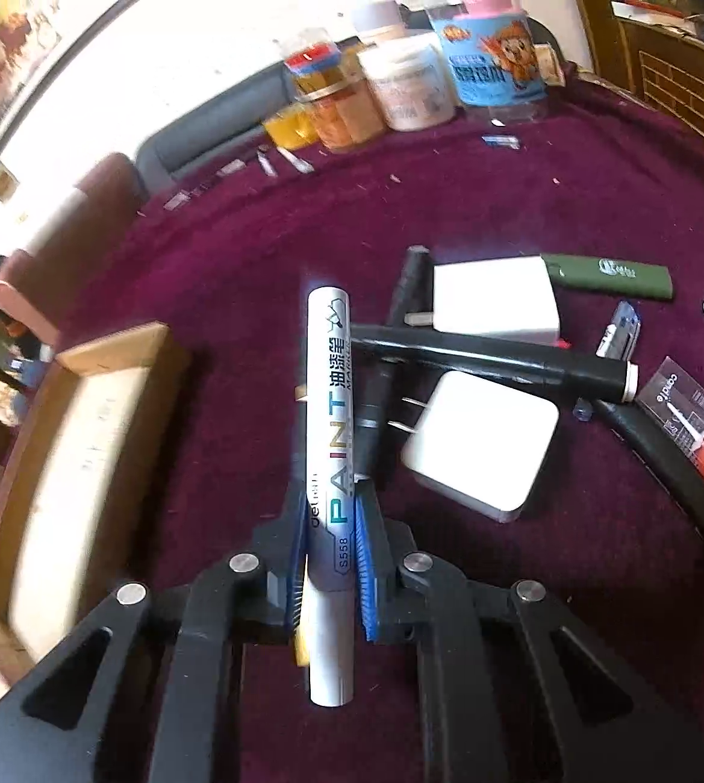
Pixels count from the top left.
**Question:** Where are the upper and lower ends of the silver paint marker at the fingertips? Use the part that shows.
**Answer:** column 332, row 286 and column 327, row 707

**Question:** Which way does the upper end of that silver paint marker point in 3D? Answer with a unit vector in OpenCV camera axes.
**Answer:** (-0.01, -0.95, 0.33)

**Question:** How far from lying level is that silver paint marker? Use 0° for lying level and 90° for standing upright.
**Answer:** 12 degrees

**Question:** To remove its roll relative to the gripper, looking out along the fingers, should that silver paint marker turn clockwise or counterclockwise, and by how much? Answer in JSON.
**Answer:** {"turn": "counterclockwise", "degrees": 1}

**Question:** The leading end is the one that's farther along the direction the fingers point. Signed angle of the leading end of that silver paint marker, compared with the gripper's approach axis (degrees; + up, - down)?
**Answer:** 57

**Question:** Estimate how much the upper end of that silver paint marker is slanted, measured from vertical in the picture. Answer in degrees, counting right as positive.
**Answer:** 1

